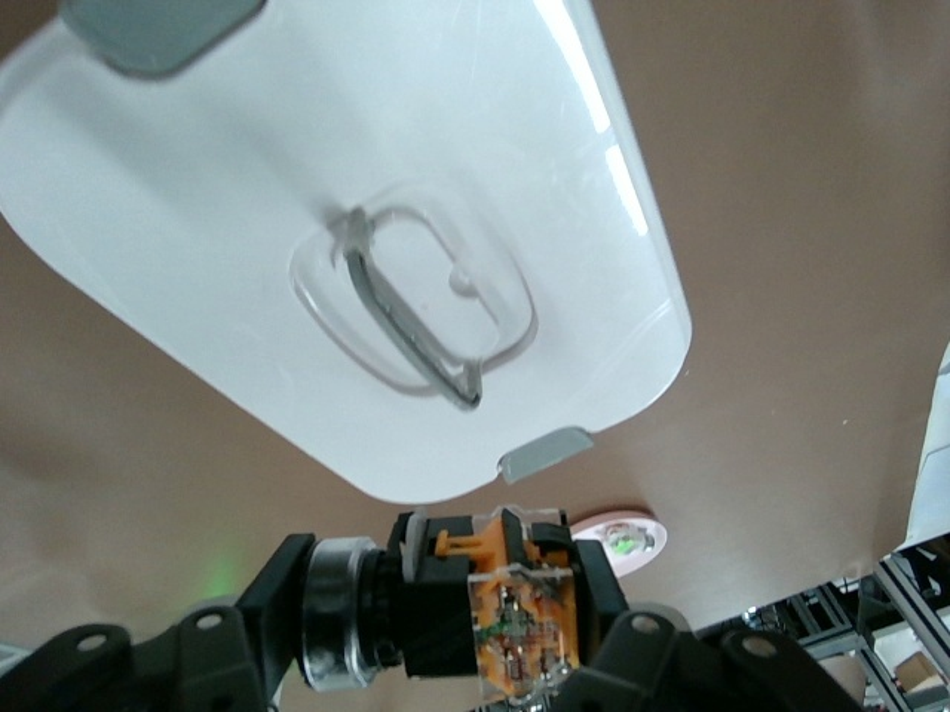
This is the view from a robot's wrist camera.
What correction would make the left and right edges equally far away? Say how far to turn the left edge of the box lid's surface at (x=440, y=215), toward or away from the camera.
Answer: turn it away from the camera by 7 deg
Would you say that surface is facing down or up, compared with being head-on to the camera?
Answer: down
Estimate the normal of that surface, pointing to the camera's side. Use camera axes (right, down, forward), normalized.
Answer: (0.16, 0.68, -0.71)
